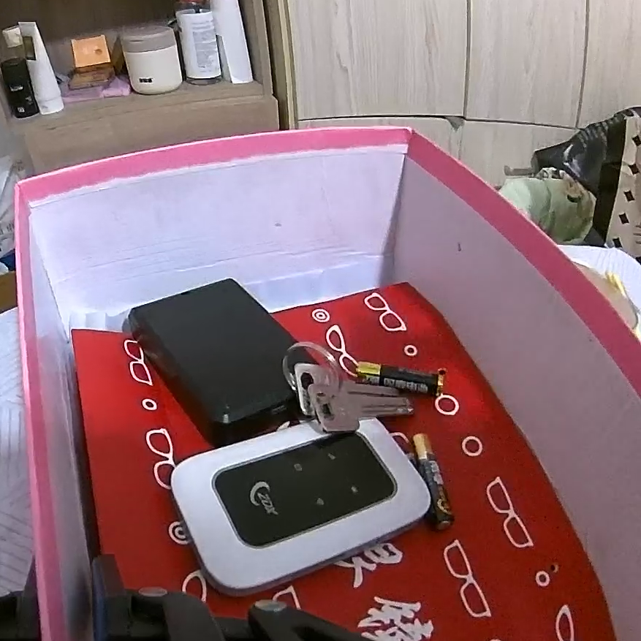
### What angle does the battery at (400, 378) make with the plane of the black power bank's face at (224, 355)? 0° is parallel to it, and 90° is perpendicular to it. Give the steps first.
Ends: left (356, 370); right (444, 387)
Axis, right to left (right, down, forward): x=-0.98, y=-0.12, z=0.17
Other normal: x=0.13, y=-0.76, z=-0.64
Result: 8°

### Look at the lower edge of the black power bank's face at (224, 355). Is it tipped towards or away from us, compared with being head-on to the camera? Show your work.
Normal (right, down, forward): x=0.13, y=-0.76, z=-0.64
Result: towards

